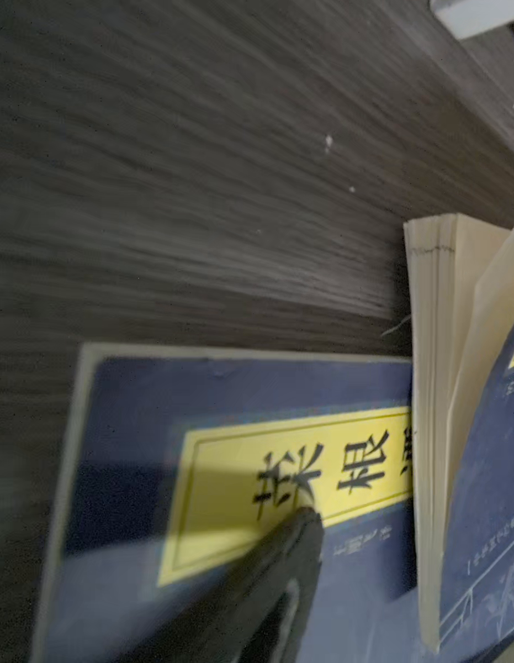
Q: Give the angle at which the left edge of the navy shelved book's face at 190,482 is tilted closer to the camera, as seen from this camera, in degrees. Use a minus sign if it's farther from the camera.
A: 15
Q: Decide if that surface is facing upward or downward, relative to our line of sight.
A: down
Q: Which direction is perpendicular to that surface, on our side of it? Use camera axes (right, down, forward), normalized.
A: (0.29, 0.24, -0.93)
